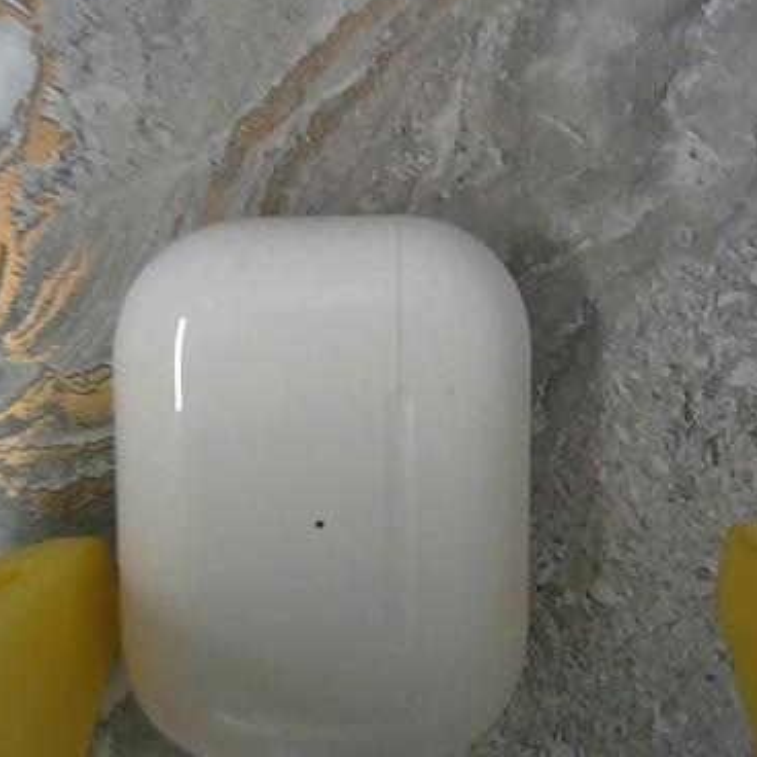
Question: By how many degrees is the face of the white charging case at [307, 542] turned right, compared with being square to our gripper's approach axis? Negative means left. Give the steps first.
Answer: Normal (right, down, forward): [-0.04, 0.19, -0.98]
Fingers: [0.03, -0.55, 0.84]
Result: 0

